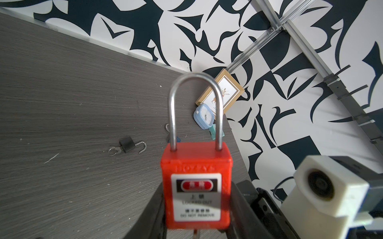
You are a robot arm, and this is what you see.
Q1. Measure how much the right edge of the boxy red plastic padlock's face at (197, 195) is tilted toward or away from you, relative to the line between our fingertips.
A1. 0 degrees

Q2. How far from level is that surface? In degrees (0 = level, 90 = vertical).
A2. 60 degrees

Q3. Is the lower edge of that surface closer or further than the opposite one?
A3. further

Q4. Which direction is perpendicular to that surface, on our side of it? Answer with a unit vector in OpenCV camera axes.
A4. (-0.03, 0.27, -0.96)

